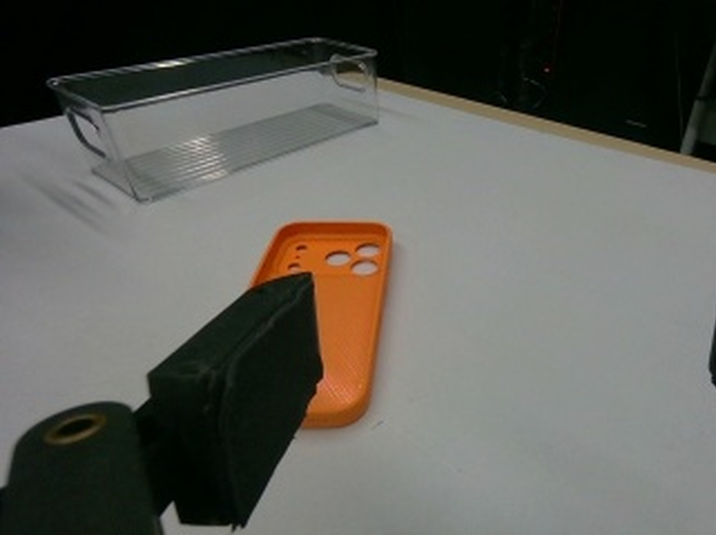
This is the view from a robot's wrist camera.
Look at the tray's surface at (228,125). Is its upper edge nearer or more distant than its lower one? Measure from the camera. nearer
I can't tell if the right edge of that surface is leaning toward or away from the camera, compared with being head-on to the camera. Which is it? away
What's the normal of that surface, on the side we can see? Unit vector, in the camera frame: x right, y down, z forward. (0.69, 0.48, -0.54)
